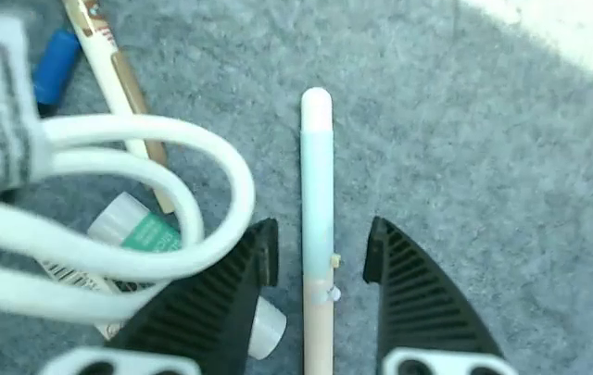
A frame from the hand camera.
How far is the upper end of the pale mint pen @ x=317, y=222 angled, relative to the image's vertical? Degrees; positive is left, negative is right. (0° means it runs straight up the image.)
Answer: 0
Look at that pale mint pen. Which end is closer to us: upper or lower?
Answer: upper
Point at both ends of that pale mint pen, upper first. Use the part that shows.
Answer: x=316, y=87 and x=318, y=374
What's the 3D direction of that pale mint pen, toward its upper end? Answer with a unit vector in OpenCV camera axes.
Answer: [-0.01, -0.97, -0.26]
